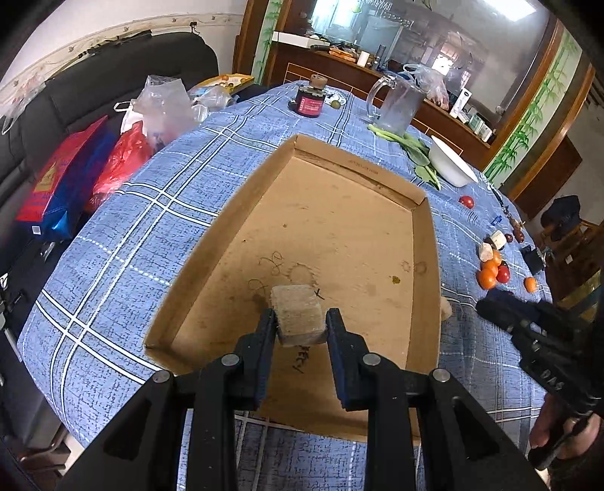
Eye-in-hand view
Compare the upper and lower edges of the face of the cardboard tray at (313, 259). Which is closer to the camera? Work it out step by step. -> Normal (right, down, forward): (0.25, -0.57, -0.78)
Result: Lower.
